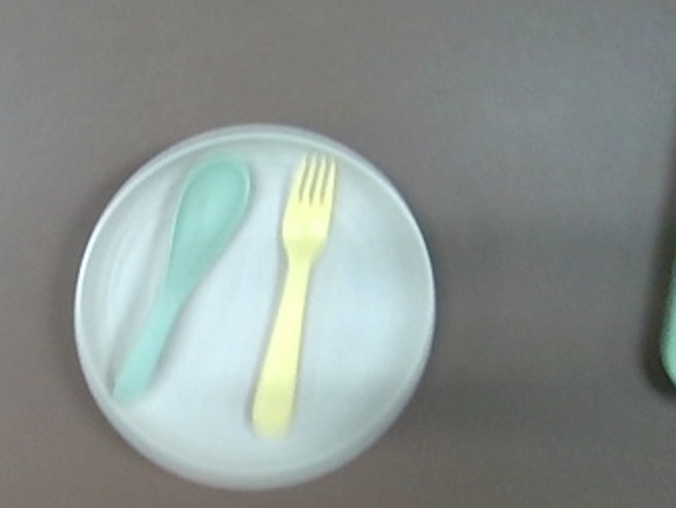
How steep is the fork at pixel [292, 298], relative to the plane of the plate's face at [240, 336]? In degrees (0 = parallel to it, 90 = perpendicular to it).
1°
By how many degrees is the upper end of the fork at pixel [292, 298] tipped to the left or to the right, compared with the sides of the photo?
10° right
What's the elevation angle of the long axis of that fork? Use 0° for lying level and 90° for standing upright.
1°
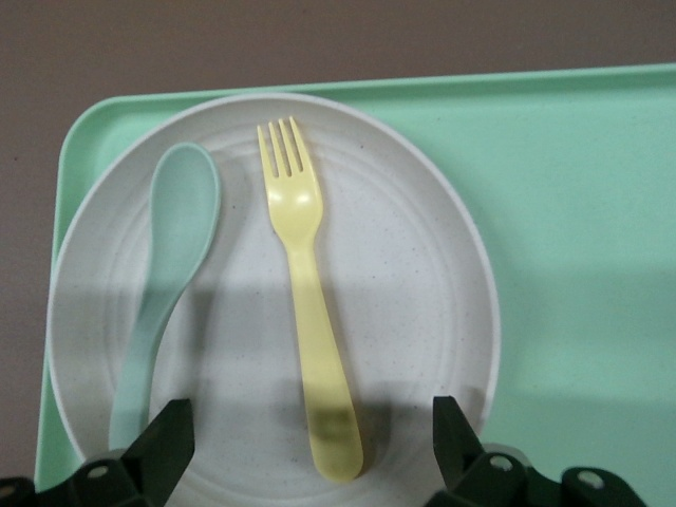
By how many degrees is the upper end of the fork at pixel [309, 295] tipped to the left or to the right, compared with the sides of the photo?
10° left
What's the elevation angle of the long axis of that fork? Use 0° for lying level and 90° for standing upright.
0°
